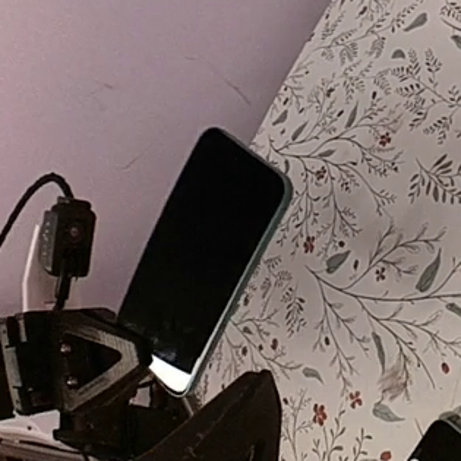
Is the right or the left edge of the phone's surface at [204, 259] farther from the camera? Left
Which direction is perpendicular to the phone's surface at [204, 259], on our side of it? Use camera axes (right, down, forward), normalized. (-0.56, -0.02, -0.83)
